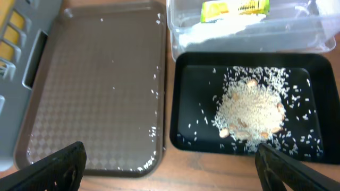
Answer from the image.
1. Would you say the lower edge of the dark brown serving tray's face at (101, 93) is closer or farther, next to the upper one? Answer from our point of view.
Closer
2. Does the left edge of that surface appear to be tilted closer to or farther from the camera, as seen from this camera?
Farther
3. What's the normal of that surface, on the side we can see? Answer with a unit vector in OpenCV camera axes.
[-0.11, -0.32, -0.94]
